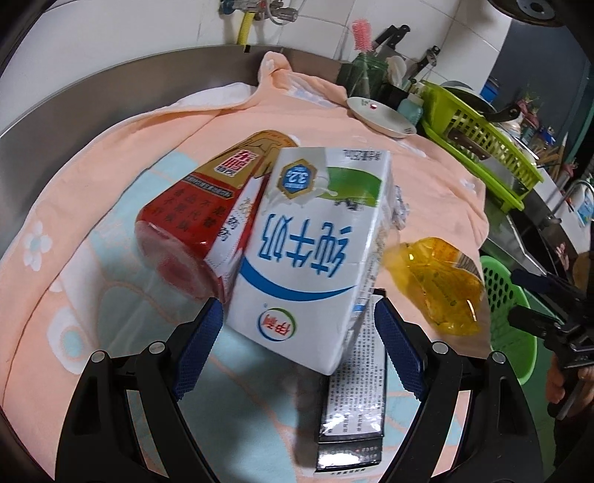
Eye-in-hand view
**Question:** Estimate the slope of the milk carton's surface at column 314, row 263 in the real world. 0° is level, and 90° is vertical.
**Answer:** 46 deg

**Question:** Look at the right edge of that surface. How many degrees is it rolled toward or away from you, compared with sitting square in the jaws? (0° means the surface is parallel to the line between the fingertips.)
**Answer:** 26 deg toward me

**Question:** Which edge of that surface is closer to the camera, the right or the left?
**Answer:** the right edge

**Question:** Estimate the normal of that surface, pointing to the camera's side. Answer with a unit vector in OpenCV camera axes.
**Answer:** x=-0.44, y=-0.21, z=-0.87

